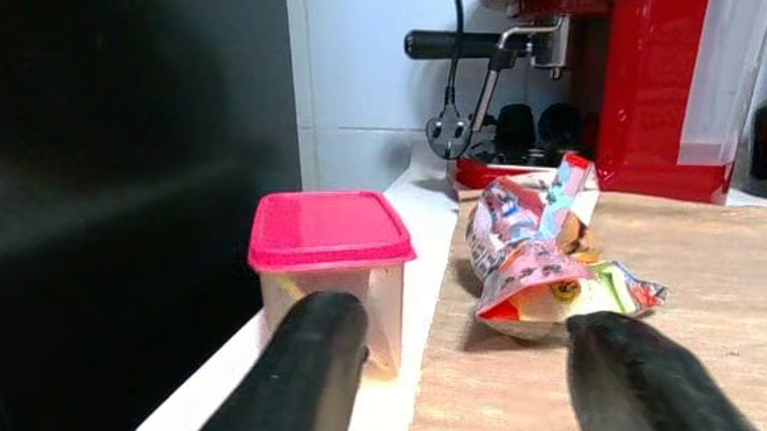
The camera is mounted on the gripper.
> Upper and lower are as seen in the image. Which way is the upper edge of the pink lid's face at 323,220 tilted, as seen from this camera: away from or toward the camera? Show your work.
Normal (right, down, forward): (-0.02, -0.96, -0.28)
Result: Away.
